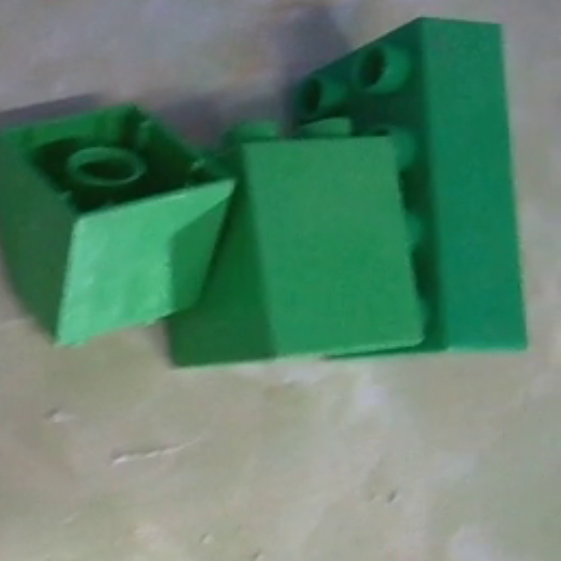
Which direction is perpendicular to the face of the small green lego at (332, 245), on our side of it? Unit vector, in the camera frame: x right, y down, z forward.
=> x=0.62, y=-0.13, z=-0.78
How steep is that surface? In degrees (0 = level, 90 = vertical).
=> 1 degree
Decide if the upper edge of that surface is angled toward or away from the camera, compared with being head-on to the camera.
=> away
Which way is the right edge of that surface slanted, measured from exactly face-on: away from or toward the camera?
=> away
